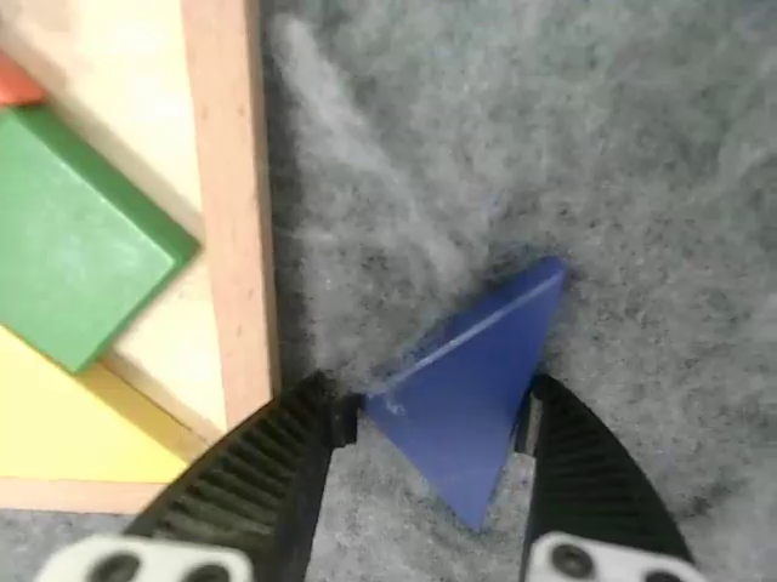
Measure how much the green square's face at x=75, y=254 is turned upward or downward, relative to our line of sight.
down by 23 degrees
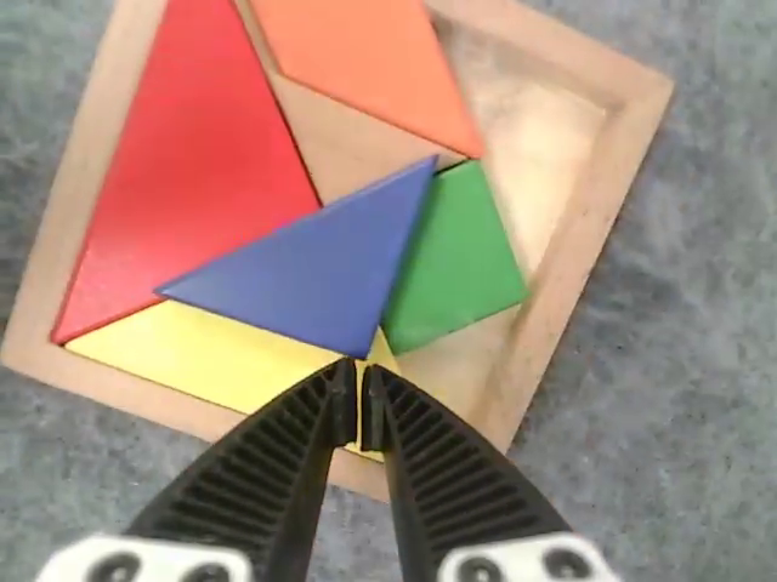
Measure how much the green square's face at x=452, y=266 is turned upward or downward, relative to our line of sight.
down by 6 degrees
